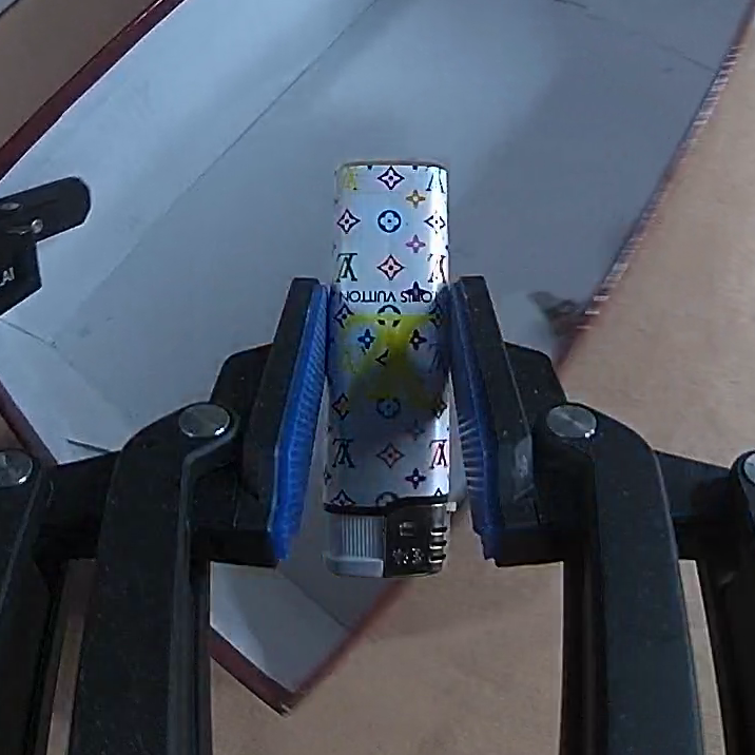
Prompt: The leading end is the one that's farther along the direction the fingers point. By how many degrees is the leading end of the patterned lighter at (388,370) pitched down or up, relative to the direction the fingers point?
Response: up by 53 degrees

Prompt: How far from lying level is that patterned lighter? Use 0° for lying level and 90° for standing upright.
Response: 12 degrees

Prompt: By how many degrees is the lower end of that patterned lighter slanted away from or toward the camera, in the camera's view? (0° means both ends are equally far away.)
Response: toward the camera by 1 degree

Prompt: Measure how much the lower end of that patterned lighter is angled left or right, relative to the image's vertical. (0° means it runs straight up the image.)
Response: left by 1 degree

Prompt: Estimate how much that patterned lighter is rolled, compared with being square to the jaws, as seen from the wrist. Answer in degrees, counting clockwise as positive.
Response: 1

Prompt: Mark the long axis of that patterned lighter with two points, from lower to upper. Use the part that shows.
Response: (385,576) and (391,161)

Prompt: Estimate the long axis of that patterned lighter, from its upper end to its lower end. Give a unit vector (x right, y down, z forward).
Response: x=-0.02, y=1.00, z=0.00

